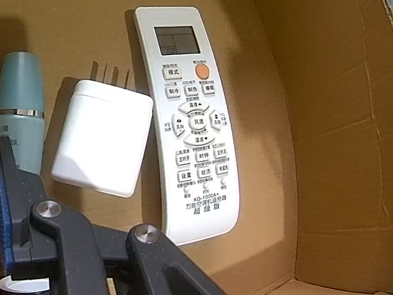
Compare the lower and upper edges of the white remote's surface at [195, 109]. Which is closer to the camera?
lower

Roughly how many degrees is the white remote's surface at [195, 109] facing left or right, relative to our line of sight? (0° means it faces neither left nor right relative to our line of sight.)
28° right

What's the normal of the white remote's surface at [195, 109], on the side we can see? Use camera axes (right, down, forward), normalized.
(0.46, -0.20, -0.86)

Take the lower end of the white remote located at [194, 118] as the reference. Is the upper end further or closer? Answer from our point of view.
further

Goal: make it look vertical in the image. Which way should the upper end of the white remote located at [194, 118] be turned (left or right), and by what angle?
turn it 11° right

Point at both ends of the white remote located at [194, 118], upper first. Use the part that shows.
[161, 0] and [206, 240]

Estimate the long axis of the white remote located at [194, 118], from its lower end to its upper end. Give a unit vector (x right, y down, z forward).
(-0.20, -0.97, 0.12)

